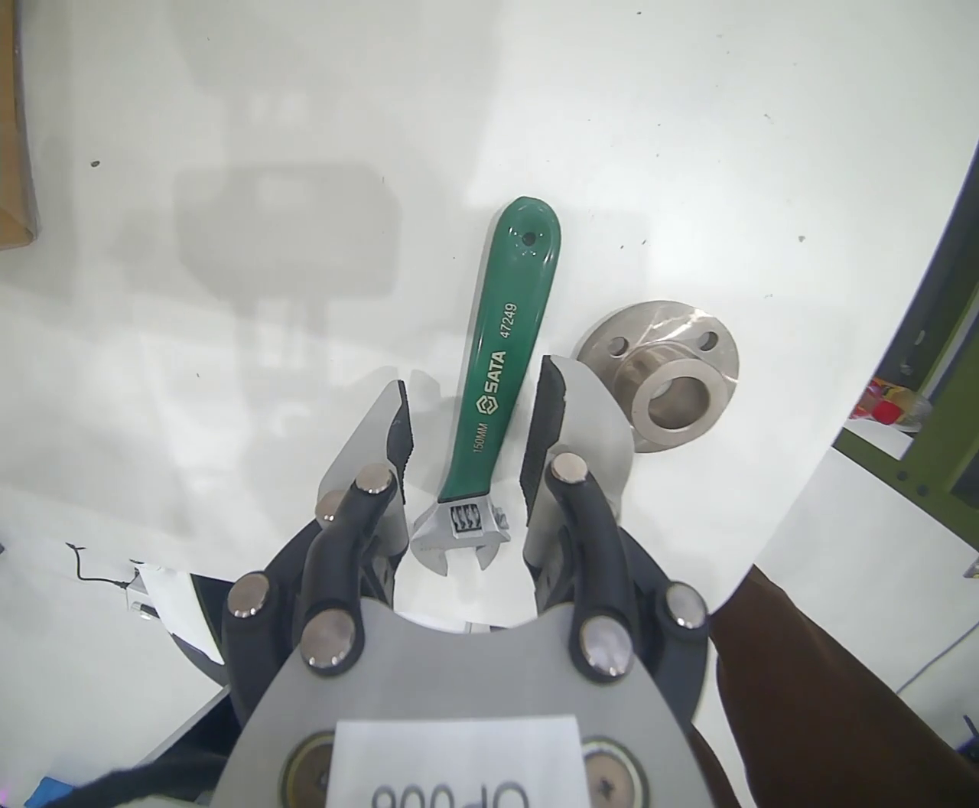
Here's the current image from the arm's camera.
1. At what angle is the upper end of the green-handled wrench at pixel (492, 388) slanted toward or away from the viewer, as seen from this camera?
27 degrees toward
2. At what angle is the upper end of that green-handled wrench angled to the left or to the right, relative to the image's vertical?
13 degrees right
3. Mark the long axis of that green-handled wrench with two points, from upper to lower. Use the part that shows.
(534, 198) and (449, 576)
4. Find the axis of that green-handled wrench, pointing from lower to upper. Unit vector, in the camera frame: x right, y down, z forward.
x=0.20, y=-0.90, z=-0.39
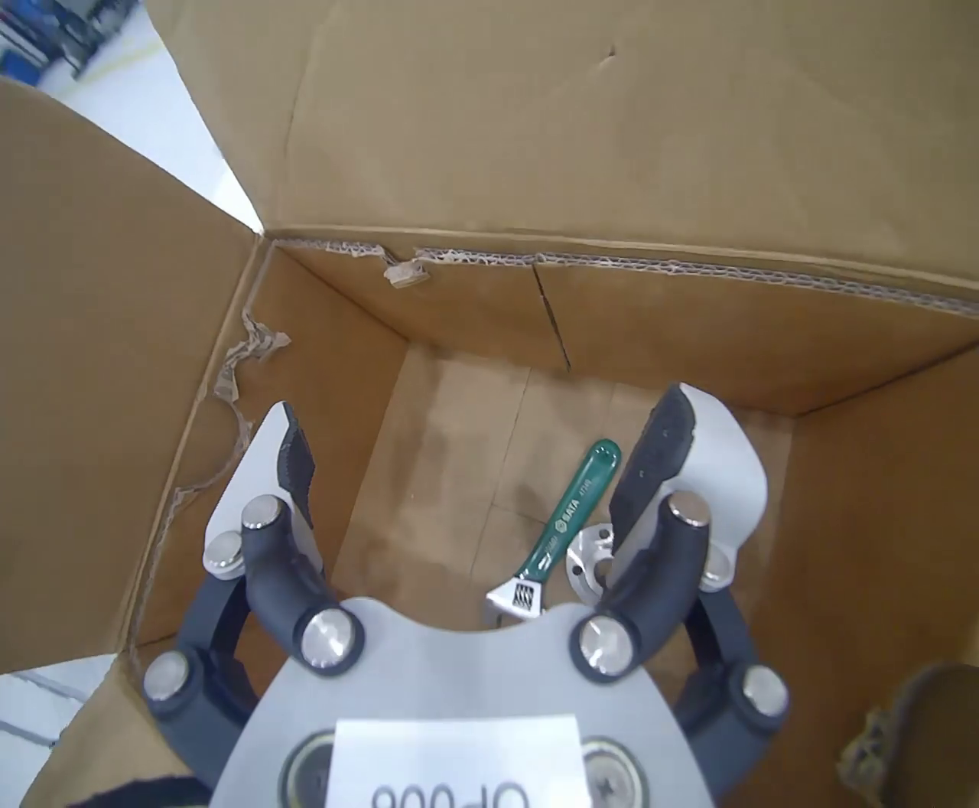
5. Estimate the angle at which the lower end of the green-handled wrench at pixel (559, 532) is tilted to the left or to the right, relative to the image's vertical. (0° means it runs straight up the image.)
31 degrees left
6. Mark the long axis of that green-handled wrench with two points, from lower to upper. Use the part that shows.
(499, 630) and (613, 442)
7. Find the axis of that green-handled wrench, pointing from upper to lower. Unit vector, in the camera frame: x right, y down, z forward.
x=-0.50, y=0.86, z=0.04
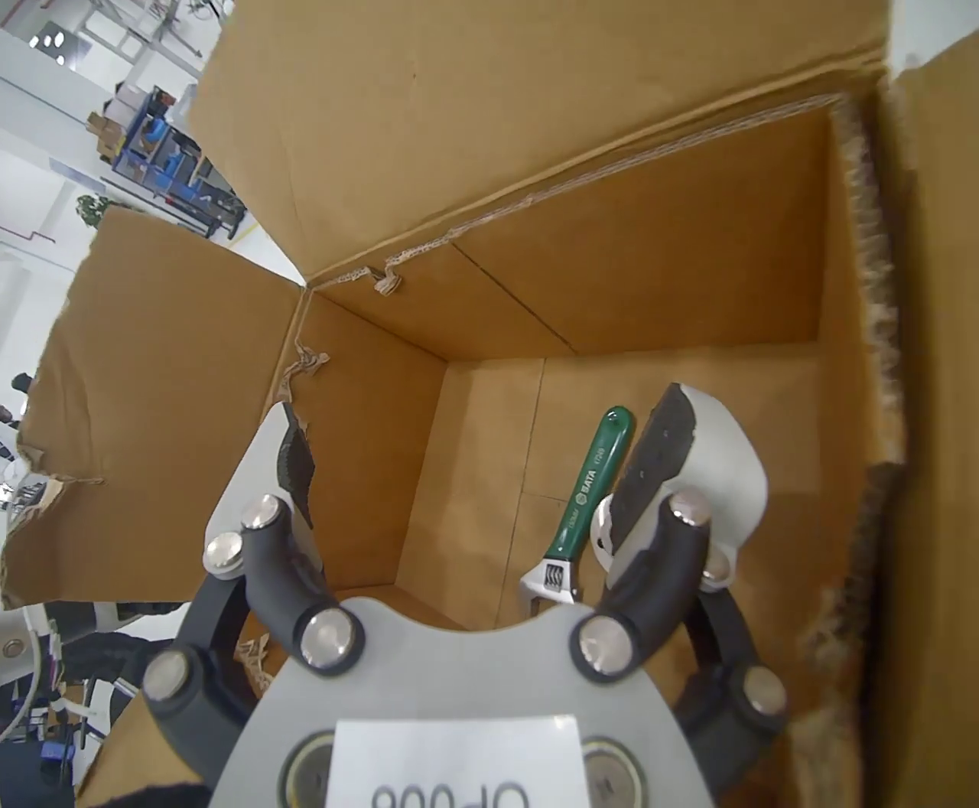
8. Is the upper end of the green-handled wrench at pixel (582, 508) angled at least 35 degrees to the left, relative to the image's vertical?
no
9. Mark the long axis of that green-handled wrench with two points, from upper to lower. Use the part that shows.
(621, 406) and (537, 620)
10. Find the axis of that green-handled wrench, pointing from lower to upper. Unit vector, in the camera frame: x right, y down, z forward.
x=0.36, y=-0.93, z=-0.02
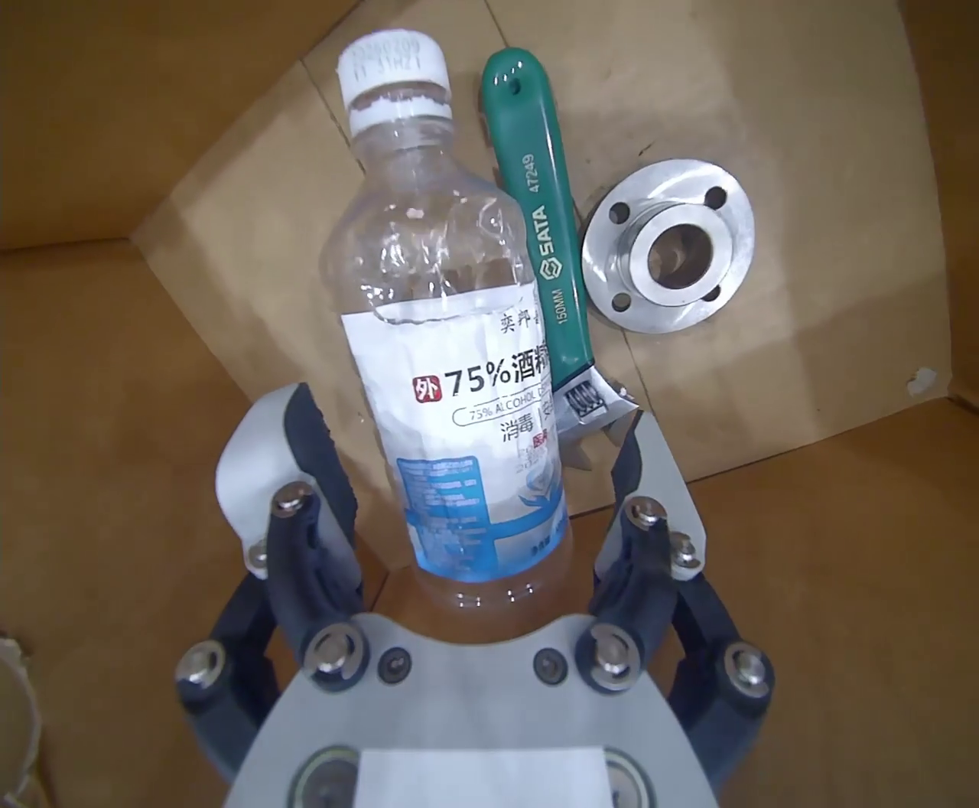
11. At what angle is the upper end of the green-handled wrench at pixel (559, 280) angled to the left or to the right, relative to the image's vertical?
13 degrees left
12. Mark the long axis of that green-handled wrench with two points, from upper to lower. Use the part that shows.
(505, 49) and (599, 465)
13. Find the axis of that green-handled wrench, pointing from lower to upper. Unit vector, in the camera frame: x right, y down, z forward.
x=-0.28, y=-0.89, z=-0.35
